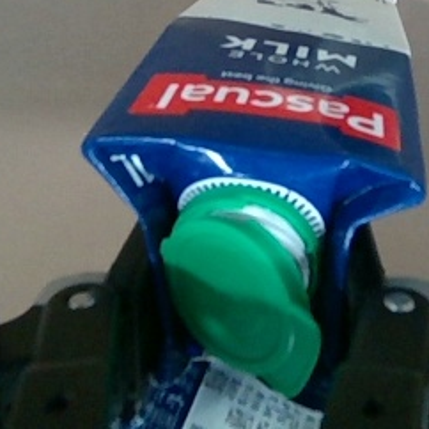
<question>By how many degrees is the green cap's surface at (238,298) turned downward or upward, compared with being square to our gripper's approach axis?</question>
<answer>down by 13°</answer>
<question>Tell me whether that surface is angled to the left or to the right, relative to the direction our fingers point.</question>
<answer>left</answer>
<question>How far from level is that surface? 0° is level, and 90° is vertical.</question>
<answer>25°</answer>
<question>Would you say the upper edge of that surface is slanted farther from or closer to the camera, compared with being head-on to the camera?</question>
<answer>closer</answer>
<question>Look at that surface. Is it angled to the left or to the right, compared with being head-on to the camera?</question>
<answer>left</answer>
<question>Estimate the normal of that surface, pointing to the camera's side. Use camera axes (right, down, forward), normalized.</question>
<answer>(-0.48, 0.52, -0.71)</answer>
